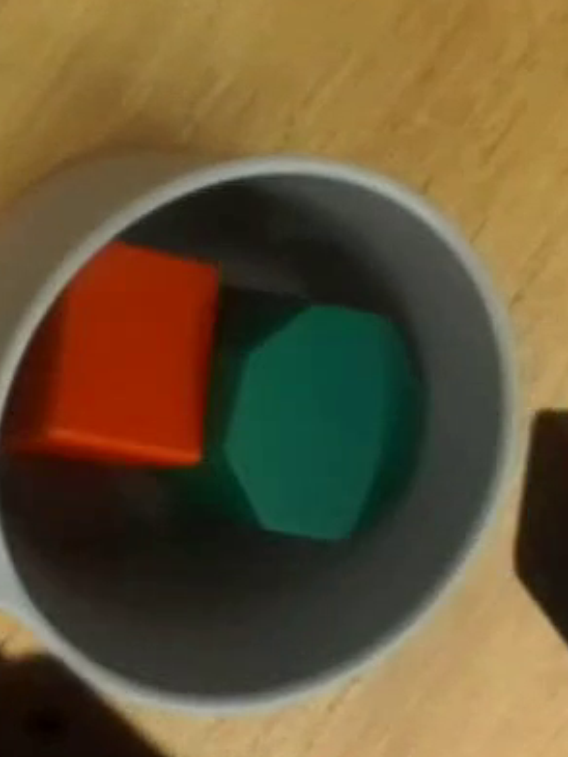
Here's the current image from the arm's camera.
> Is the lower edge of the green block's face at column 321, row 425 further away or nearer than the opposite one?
Further away.
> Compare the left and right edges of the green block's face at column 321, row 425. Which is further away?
Right.
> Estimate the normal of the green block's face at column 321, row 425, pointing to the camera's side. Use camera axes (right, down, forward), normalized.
(0.46, 0.19, -0.87)
